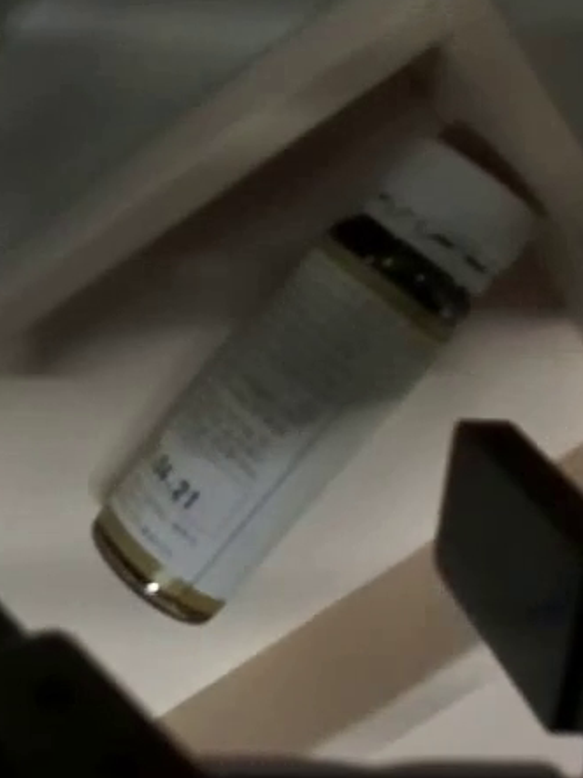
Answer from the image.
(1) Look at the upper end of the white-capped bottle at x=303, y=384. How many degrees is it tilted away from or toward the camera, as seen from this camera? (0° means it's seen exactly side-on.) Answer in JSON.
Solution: {"direction": "toward", "degrees": 8}
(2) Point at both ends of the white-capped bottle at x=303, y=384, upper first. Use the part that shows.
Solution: x=491, y=175 and x=125, y=581
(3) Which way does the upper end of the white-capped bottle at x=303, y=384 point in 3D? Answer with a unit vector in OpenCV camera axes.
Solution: x=0.65, y=-0.75, z=-0.14
